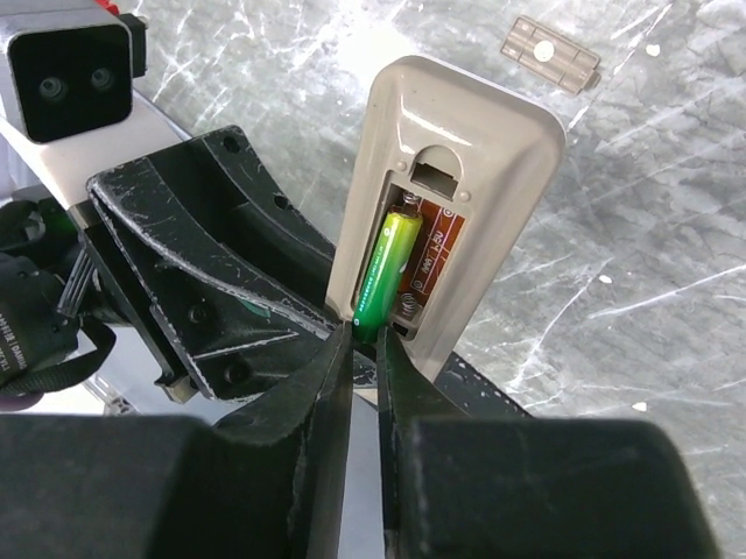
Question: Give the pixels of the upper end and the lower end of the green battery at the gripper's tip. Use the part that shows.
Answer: x=409, y=207 and x=360, y=341

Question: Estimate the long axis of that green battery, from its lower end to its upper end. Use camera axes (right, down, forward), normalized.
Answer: (0.27, -0.77, -0.57)

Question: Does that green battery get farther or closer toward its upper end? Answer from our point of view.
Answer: Closer.

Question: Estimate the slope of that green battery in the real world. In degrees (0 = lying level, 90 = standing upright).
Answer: 1°.

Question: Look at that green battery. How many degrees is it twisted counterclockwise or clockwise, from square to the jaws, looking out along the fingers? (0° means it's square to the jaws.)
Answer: CW by 17°.

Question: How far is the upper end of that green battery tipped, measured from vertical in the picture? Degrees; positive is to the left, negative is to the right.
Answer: -20

